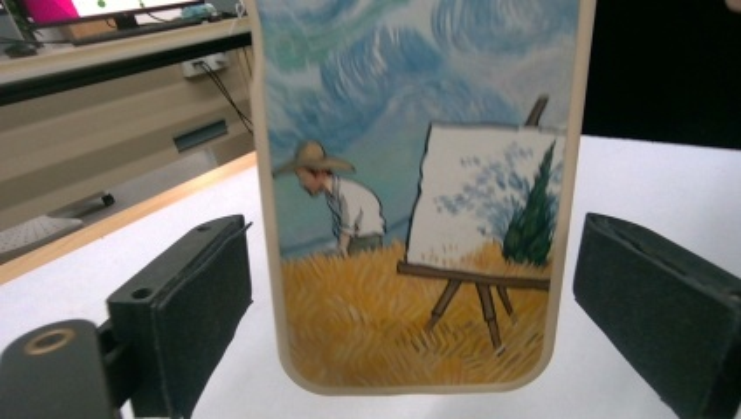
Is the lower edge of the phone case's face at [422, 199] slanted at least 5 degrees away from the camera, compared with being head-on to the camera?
yes

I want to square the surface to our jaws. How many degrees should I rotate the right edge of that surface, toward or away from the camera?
turn it 1 degree away from the camera

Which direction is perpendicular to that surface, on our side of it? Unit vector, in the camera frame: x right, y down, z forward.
x=-0.02, y=0.28, z=-0.96

